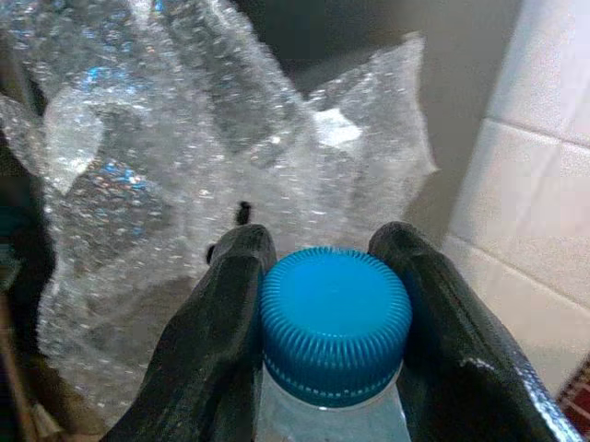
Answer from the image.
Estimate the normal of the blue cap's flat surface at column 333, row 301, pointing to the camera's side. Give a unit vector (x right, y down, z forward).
[0.02, -0.81, -0.58]

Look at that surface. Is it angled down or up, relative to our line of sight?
Up

